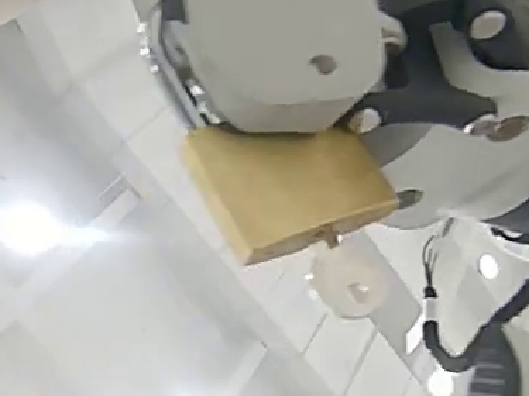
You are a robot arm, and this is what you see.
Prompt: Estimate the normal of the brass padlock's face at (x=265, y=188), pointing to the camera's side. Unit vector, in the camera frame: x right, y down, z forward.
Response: [0.26, -0.45, -0.85]

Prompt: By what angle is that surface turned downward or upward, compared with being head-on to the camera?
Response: 29° upward

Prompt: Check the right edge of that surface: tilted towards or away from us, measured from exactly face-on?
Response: Away from us

